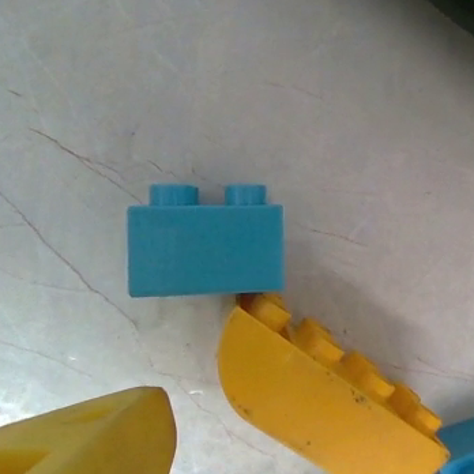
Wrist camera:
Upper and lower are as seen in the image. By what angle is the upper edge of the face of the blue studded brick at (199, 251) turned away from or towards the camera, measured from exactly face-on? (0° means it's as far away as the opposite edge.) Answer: Towards by 4°
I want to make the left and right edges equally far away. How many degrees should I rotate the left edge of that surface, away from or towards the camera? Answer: Turn it towards the camera by 4°
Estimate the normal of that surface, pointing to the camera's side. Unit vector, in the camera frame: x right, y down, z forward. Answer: [0.00, 0.05, -1.00]
